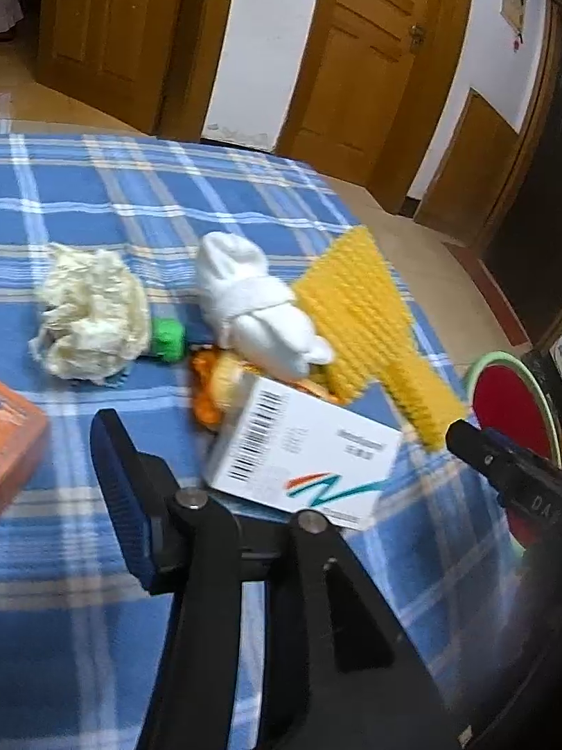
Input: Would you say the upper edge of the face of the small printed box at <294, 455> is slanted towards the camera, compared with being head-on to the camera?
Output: yes
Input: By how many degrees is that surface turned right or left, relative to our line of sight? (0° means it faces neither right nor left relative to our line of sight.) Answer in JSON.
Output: {"direction": "right", "degrees": 24}
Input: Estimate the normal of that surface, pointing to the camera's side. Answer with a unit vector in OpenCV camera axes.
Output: x=0.37, y=0.10, z=-0.92
